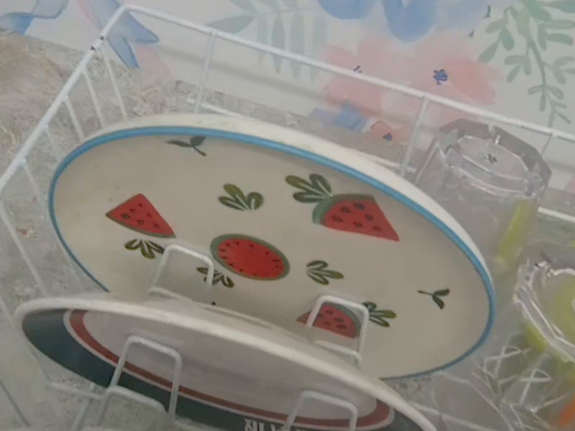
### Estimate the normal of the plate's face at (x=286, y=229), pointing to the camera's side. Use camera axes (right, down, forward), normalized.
x=-0.18, y=0.73, z=-0.66

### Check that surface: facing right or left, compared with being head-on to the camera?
left

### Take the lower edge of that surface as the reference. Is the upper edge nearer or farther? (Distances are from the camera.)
nearer

